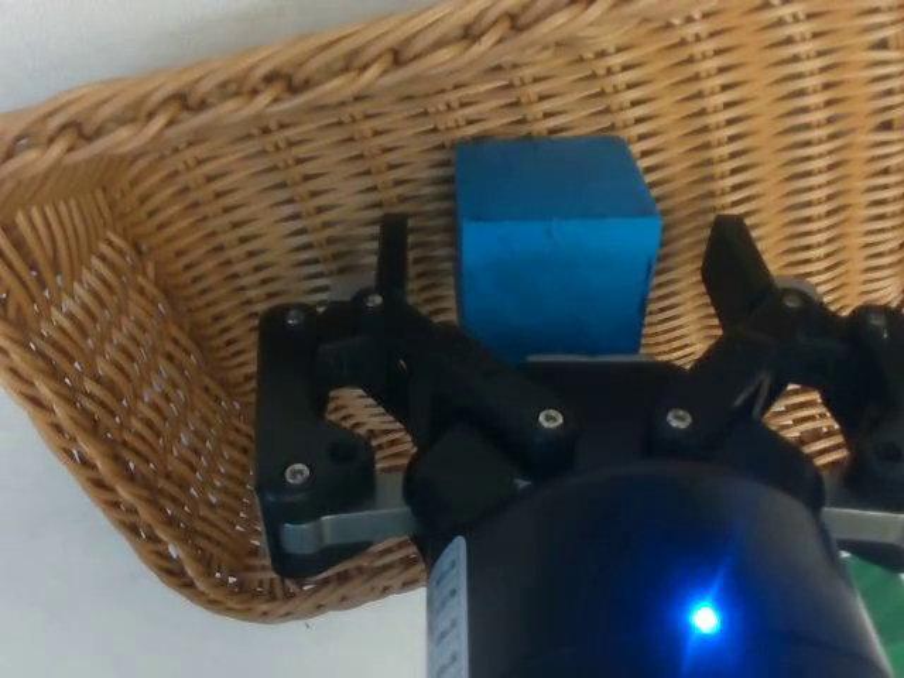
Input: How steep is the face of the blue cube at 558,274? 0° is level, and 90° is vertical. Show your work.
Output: Normal (right, down, forward): (0.04, 0.60, -0.80)
Up: (0.07, 0.66, -0.75)
Result: 5°
